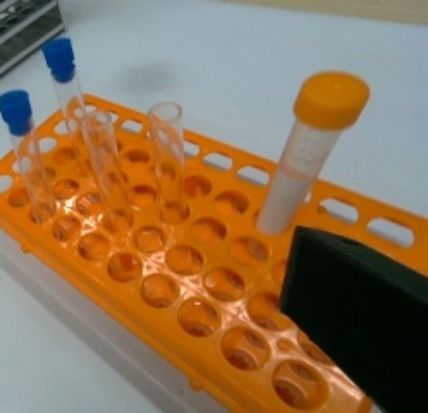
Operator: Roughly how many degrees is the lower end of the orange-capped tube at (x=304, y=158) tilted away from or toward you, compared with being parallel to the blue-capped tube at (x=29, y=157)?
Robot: 8 degrees away
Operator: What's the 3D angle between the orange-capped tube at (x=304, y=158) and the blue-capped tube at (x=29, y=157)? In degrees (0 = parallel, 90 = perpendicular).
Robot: 9 degrees
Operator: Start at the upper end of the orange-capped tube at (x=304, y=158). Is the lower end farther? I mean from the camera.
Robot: yes
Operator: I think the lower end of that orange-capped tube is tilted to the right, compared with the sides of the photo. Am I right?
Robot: no
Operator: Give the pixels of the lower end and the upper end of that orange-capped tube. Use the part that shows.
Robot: (x=267, y=233) and (x=346, y=73)
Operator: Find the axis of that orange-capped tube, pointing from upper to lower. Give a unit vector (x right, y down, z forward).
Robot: x=-0.13, y=0.57, z=0.81
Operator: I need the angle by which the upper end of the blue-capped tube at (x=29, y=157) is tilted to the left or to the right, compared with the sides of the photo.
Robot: 16 degrees left
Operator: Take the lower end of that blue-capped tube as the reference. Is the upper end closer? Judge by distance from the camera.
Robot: yes
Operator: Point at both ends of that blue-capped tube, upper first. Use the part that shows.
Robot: (x=10, y=90) and (x=48, y=221)
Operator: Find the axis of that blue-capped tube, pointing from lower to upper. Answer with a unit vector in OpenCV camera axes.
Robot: x=0.11, y=-0.70, z=-0.71
